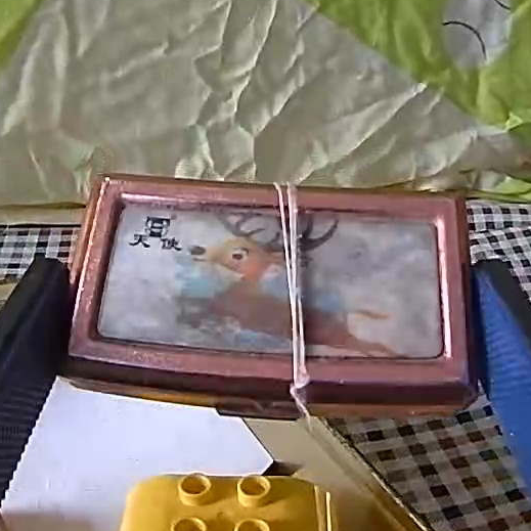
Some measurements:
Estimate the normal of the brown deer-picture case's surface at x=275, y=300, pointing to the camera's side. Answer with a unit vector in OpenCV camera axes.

(-0.02, -0.42, -0.91)

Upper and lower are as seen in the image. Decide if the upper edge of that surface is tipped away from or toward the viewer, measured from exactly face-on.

Away

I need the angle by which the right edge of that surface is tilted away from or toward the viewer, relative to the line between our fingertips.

Toward by 1 deg

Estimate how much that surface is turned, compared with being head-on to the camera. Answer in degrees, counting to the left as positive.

0

